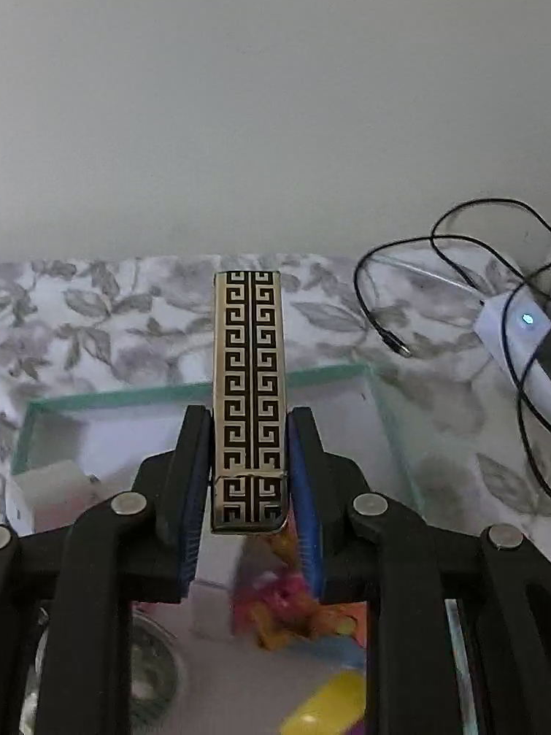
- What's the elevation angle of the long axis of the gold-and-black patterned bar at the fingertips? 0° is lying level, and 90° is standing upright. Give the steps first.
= Ends: lower x=253, y=532; upper x=249, y=271
Axis, upper to lower (right, down, forward): x=0.05, y=0.89, z=-0.45
Up: x=-0.02, y=-0.62, z=-0.78
Result: 11°
